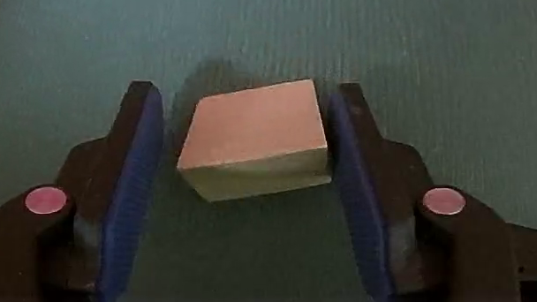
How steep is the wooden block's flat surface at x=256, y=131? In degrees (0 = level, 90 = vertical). 20 degrees.
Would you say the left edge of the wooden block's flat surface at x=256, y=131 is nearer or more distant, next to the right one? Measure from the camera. More distant.
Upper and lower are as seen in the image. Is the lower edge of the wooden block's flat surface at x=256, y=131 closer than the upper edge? Yep.
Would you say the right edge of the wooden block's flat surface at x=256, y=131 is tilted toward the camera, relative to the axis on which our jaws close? Yep.
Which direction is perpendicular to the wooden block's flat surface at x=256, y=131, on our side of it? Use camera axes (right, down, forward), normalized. [-0.19, -0.61, -0.77]
